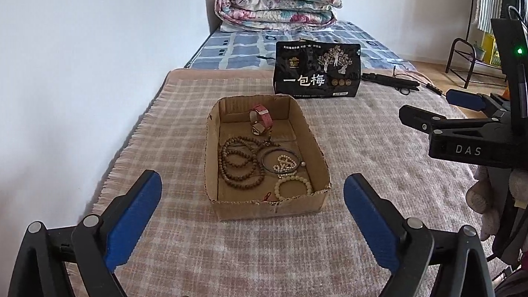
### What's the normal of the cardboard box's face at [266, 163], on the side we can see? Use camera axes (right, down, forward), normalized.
[0.01, -0.74, -0.68]

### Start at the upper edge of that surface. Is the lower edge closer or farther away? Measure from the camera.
closer

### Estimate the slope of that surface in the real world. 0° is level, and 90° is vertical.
1°

